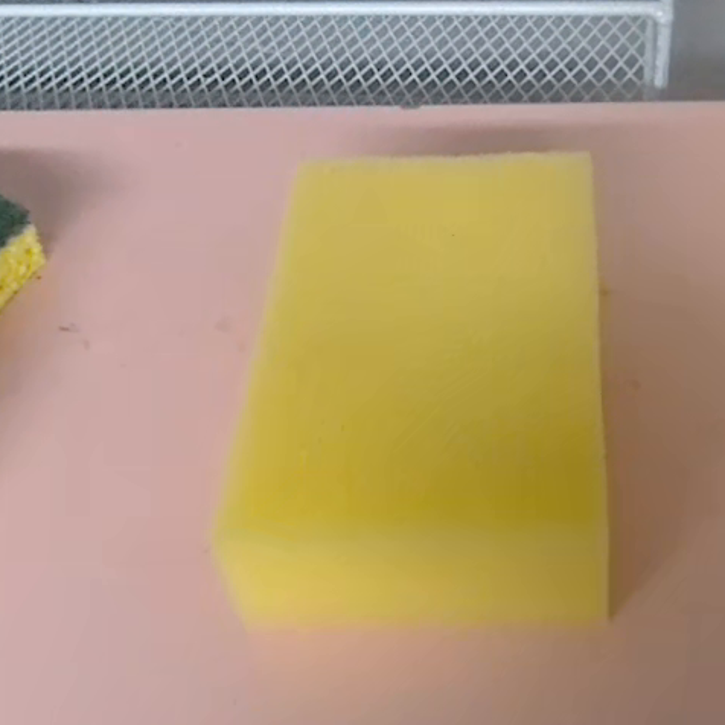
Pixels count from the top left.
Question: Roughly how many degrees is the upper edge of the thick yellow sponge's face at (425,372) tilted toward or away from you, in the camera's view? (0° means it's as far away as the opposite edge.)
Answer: Away by 40°.

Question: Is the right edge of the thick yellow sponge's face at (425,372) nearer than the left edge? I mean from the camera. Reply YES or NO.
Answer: YES

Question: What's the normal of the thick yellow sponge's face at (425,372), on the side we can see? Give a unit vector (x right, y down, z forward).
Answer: [-0.17, -0.64, -0.75]

